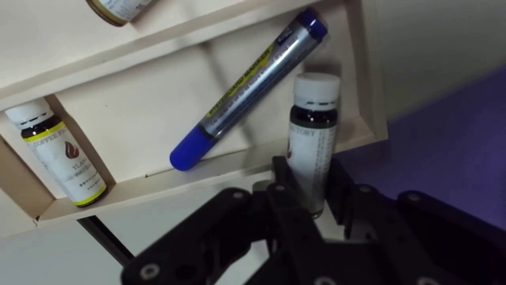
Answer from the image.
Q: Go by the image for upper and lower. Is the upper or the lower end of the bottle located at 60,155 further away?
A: Lower
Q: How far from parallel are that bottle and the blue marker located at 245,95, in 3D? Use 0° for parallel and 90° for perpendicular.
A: 63 deg
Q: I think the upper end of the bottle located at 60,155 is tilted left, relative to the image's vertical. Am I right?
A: Yes
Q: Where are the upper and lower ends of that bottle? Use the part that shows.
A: 22,103 and 94,202
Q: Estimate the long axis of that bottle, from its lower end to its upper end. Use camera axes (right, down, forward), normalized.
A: (-0.33, -0.85, -0.42)
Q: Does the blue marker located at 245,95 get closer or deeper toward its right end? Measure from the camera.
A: Closer
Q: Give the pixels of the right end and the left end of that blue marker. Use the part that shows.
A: 322,19 and 173,166
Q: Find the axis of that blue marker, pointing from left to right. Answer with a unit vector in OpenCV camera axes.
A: (0.70, -0.61, -0.38)
